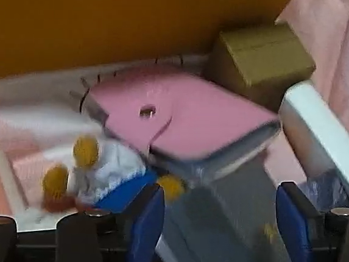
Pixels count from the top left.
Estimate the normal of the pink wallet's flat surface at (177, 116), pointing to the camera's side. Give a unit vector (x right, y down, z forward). x=-0.01, y=-0.81, z=-0.59
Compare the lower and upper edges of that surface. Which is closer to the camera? Lower
